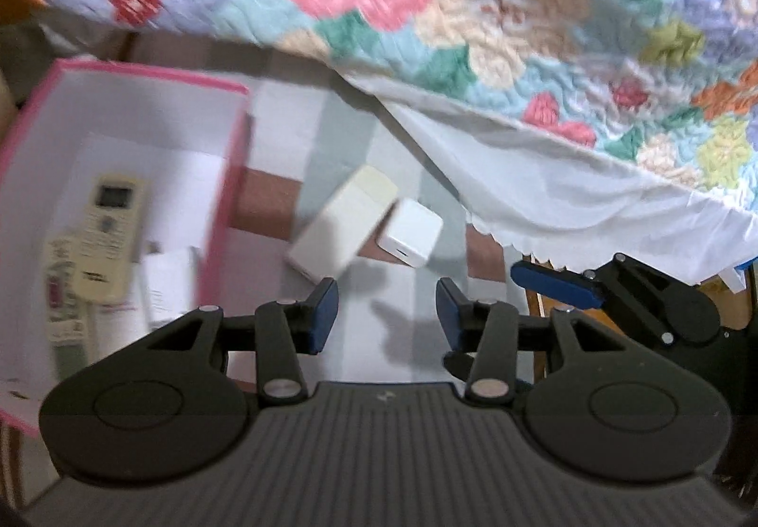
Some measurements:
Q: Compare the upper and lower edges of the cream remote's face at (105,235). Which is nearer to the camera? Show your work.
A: Normal (right, down, forward): x=0.33, y=-0.39, z=-0.86
Result: Lower
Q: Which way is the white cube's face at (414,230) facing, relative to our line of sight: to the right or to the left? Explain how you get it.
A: Normal (right, down, forward): x=0.34, y=-0.28, z=-0.90
Result: Right
